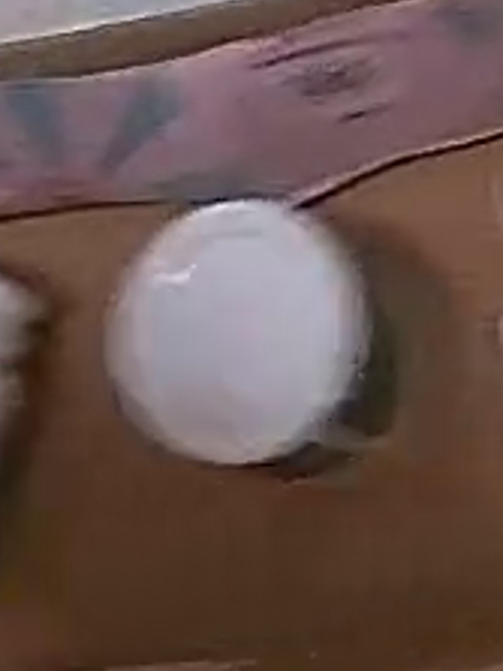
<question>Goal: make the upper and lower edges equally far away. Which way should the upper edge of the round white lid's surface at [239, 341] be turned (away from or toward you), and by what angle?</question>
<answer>turn it 2 degrees toward me</answer>
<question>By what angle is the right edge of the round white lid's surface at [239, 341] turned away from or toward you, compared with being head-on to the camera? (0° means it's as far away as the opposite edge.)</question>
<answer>25 degrees toward me</answer>
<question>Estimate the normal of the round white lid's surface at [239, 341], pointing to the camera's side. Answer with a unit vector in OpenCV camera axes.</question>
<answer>(-0.41, -0.03, -0.91)</answer>
